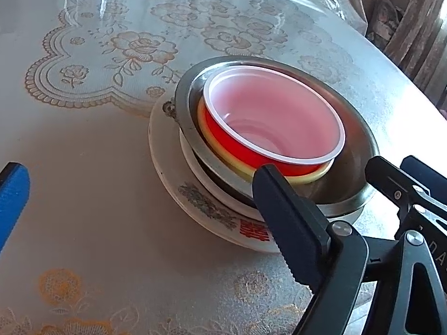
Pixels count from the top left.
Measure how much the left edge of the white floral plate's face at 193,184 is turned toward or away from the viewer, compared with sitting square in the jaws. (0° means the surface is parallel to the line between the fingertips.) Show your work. Normal (right, down, forward): [0.31, -0.63, -0.71]
Line between the fingertips: [0.96, -0.04, 0.29]
Result: Toward the viewer by 6°.
